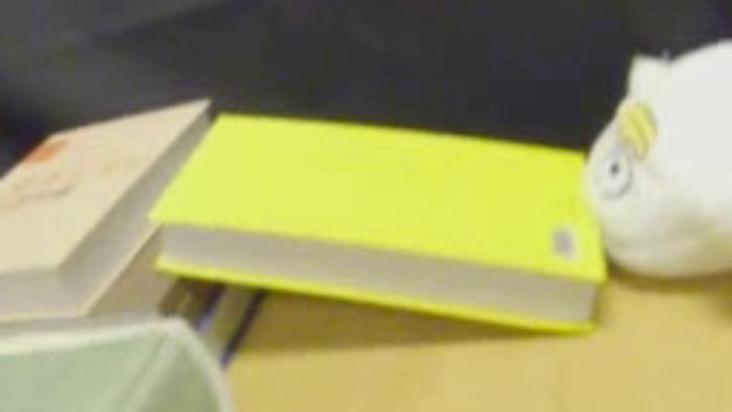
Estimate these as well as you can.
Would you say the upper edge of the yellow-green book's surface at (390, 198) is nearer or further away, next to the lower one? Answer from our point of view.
further away
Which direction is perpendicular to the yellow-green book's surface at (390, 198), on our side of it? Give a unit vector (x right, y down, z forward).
[0.05, -0.87, -0.49]
